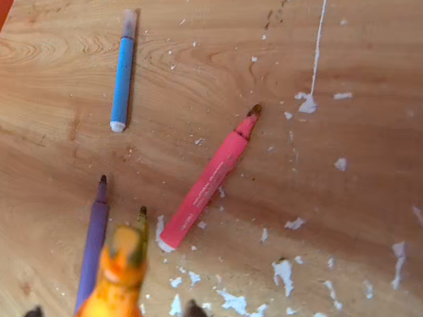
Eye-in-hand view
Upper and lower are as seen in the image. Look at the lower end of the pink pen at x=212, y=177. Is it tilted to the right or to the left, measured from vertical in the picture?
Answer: to the left
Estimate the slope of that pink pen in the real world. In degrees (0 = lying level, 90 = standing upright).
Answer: 0°
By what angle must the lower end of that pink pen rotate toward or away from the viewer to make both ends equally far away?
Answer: turn it toward the viewer by 4°
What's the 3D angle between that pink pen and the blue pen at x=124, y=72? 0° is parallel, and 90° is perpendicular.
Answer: 40°
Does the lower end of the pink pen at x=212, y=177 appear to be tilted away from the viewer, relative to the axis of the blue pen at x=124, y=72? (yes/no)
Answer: yes
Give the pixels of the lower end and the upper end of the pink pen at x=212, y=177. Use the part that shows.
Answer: x=164, y=247 and x=261, y=105
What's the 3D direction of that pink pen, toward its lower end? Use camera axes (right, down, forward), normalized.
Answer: [-0.58, 0.82, 0.02]
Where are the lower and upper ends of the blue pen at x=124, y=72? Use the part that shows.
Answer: x=117, y=132 and x=131, y=10
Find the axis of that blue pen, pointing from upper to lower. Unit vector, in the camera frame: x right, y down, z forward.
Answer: [-0.02, 0.94, -0.34]
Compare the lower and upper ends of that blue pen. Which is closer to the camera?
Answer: the lower end
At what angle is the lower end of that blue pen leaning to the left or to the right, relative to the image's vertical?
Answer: to the left by 7°
